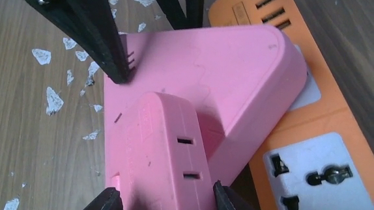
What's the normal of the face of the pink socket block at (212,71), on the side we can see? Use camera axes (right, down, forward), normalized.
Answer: (-0.60, -0.31, -0.74)
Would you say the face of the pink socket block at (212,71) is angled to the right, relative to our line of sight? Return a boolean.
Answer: False
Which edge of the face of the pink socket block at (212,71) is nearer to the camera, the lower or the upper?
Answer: Lower.
